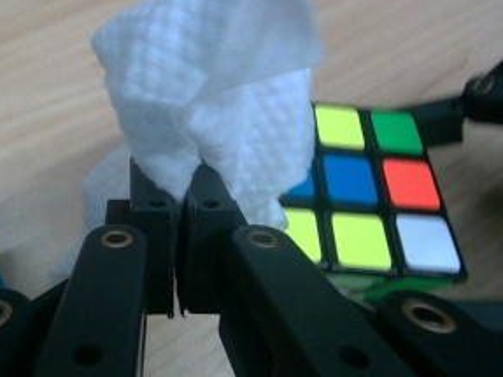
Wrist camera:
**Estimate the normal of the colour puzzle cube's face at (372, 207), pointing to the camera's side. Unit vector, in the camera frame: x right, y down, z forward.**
x=0.26, y=-0.45, z=-0.85

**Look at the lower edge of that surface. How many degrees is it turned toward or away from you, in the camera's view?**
28° toward

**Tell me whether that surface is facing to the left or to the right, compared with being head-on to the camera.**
Right

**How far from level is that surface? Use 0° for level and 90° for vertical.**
4°

